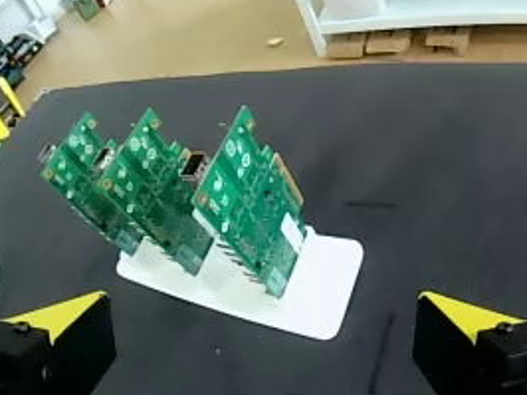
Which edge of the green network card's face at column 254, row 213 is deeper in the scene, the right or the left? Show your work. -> Normal (right, down, forward): (0.84, 0.12, -0.53)
Result: Right
